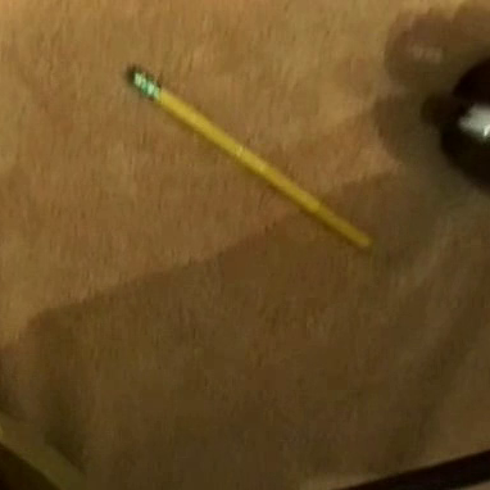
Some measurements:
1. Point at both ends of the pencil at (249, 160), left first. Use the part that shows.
(127, 71) and (368, 247)
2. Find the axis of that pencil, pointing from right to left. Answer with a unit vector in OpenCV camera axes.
x=-0.75, y=-0.51, z=-0.43
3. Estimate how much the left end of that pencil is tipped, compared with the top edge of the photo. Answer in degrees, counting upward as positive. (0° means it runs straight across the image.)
36
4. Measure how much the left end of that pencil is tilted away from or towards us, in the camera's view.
Towards us by 24 degrees.
